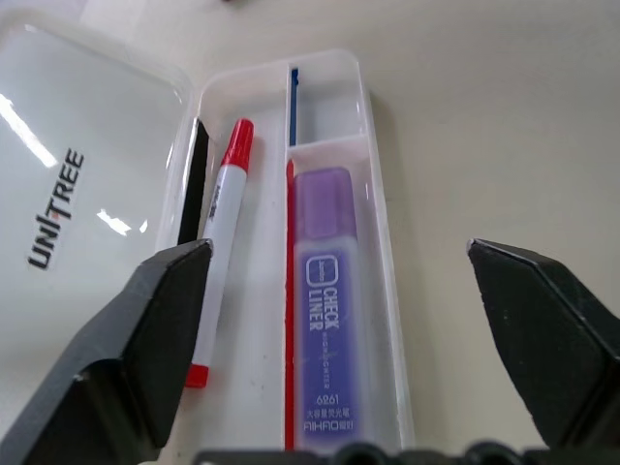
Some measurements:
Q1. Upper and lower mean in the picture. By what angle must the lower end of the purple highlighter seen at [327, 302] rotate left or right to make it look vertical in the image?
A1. Turn it 2 degrees left

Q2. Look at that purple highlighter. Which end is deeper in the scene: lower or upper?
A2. The upper end

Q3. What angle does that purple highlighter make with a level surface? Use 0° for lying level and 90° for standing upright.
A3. 1 degree

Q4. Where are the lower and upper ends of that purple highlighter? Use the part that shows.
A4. [331, 451] and [323, 168]

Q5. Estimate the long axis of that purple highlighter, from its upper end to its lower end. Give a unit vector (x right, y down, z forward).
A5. [0.01, 0.88, -0.47]

